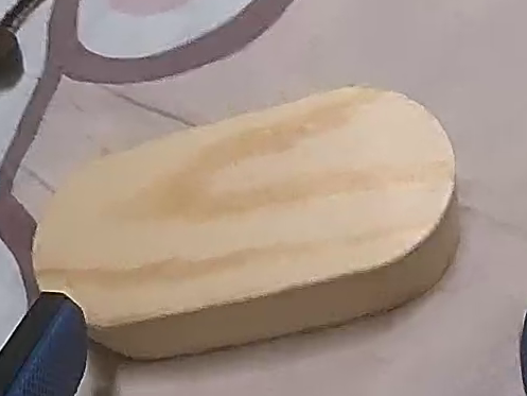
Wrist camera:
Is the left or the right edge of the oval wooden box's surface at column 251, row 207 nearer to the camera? Right.
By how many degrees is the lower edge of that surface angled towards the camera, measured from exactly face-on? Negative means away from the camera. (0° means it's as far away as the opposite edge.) 29
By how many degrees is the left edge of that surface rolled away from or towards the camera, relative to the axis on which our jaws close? Away by 14 deg.
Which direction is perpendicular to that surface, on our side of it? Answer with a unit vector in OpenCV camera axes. (-0.30, -0.47, -0.83)
